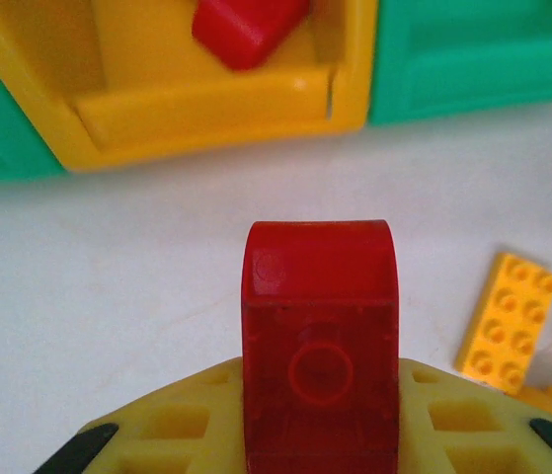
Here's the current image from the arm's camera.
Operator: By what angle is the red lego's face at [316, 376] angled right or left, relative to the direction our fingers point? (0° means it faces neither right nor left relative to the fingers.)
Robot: right by 4°
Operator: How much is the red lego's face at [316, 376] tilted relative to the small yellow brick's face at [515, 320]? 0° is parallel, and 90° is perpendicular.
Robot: 3°
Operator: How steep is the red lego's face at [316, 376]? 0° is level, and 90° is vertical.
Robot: 4°
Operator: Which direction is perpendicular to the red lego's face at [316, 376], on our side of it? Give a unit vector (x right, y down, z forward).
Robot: (-0.06, 0.00, -1.00)
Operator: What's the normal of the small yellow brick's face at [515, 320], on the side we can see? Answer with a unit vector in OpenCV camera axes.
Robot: (-0.02, -0.02, -1.00)
